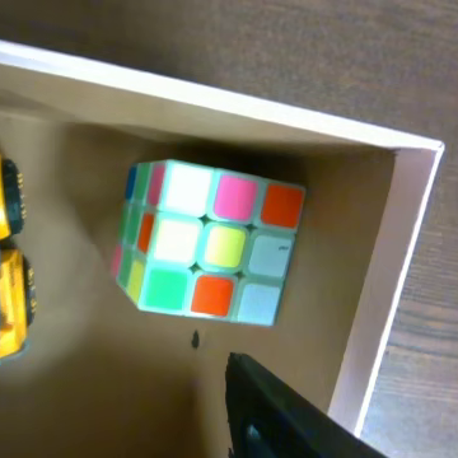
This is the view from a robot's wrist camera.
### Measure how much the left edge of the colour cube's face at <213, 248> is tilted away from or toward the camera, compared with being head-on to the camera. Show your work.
Normal (right, down, forward): (0.42, 0.15, -0.90)
Result: Toward the camera by 23 deg

